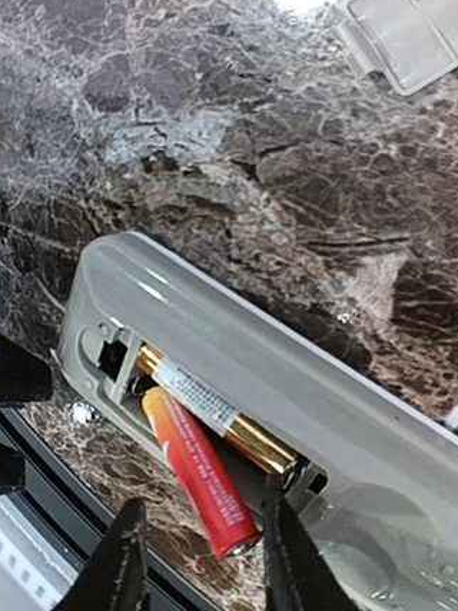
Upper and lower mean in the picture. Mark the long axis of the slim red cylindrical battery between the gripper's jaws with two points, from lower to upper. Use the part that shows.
(246, 549) and (153, 388)

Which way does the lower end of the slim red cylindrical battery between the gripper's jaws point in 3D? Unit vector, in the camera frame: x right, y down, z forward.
x=0.50, y=0.67, z=-0.55

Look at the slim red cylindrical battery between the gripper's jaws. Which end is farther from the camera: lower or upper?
Upper.

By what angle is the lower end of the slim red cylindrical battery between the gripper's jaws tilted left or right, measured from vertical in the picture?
Right by 30 degrees.

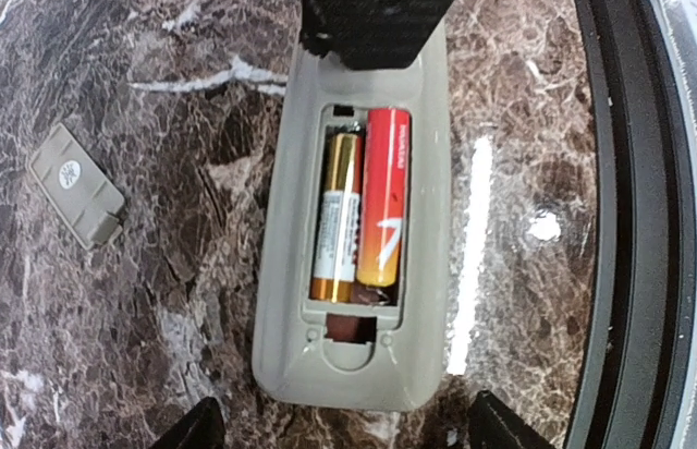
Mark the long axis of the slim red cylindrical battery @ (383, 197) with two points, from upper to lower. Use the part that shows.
(389, 109) and (376, 285)

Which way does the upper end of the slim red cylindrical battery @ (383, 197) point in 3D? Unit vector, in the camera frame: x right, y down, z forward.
x=0.09, y=-0.99, z=0.05

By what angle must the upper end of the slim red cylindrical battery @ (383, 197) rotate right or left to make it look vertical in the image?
Turn it left by 4 degrees.

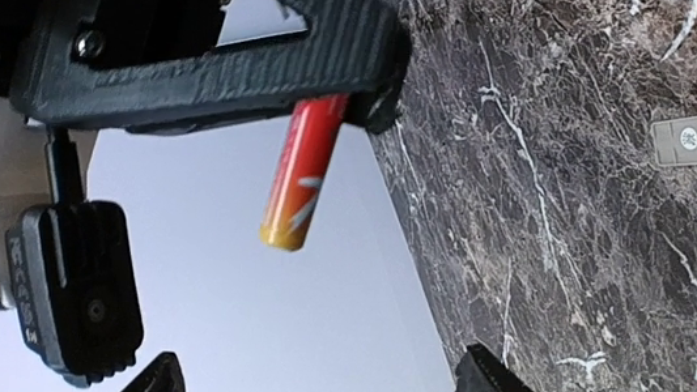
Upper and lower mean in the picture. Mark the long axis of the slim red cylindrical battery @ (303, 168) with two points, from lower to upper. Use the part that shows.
(278, 247) and (328, 89)

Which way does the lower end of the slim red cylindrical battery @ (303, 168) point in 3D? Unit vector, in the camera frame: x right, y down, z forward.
x=-0.30, y=0.94, z=0.17

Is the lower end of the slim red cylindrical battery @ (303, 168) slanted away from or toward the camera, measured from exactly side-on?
Away.

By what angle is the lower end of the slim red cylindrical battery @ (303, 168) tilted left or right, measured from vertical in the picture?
Left by 17 degrees.

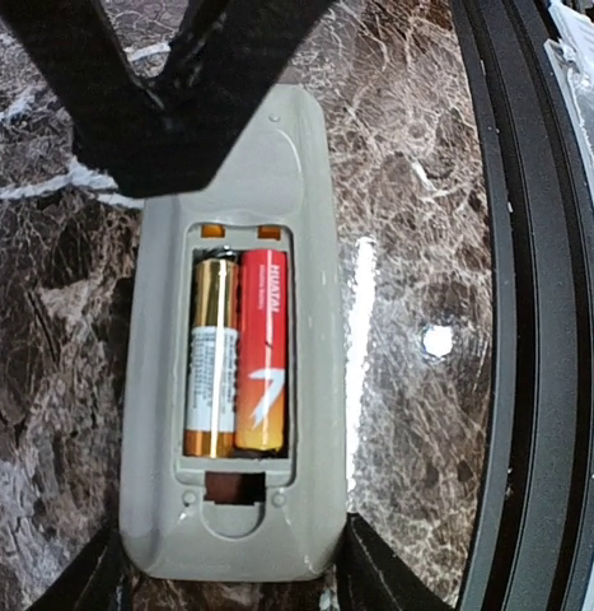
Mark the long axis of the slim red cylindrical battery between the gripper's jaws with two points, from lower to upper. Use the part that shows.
(261, 450) and (263, 249)

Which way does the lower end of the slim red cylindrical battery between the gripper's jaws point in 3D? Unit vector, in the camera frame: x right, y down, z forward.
x=0.01, y=0.96, z=-0.29

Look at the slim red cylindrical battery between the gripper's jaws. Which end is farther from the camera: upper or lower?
Upper.

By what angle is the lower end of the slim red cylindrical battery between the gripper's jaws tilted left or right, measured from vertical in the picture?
Left by 1 degree.

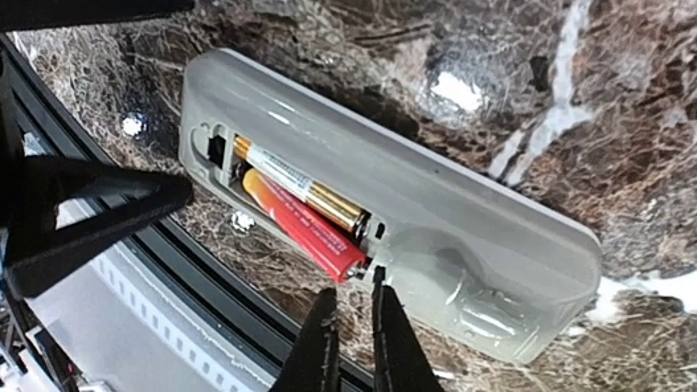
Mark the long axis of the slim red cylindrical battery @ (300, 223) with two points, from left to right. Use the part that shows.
(245, 174) and (357, 271)

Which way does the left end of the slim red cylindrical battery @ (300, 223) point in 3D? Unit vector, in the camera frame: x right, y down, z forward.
x=-0.73, y=-0.57, z=0.38

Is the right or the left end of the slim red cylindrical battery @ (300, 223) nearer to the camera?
Right.

